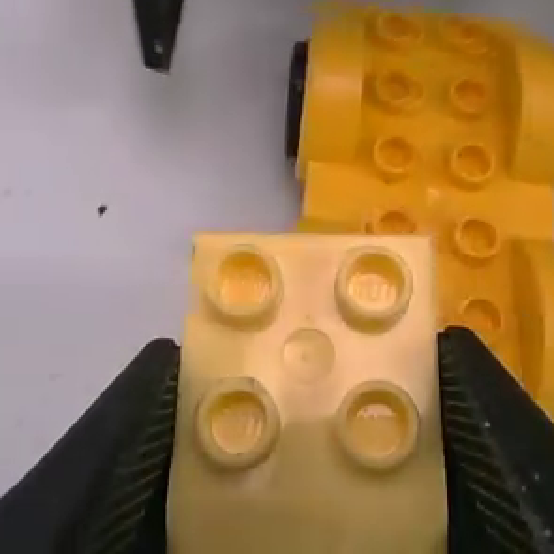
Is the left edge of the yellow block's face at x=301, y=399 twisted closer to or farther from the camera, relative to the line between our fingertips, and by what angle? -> 0 deg.
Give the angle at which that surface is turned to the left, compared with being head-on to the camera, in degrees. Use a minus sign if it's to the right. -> 1
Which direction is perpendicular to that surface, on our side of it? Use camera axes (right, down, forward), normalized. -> (-0.05, -0.26, -0.96)
